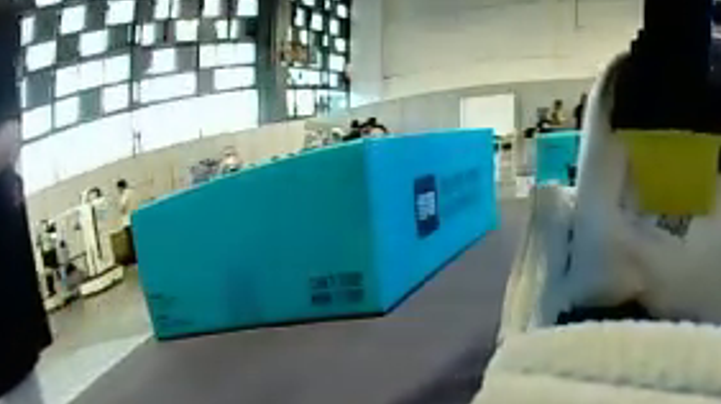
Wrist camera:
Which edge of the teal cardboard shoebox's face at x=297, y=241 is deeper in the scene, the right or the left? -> left
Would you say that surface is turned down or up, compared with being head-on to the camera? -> down
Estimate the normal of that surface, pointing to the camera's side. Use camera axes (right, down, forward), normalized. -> [-0.46, 0.17, -0.87]
